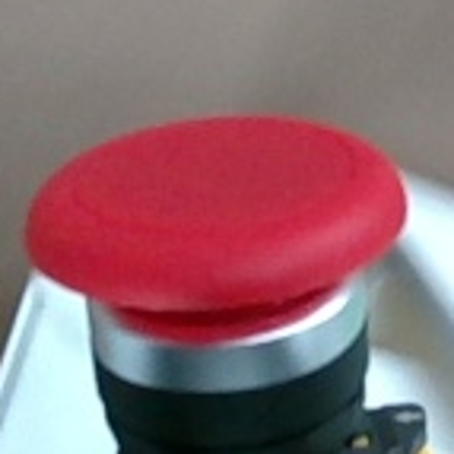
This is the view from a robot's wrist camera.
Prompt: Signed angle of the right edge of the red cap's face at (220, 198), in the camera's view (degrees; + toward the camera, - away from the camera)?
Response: 7

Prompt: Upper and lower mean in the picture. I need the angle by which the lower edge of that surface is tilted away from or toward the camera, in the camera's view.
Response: toward the camera by 62°

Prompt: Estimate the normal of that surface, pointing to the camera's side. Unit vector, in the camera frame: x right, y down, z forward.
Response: (-0.06, -0.87, -0.49)

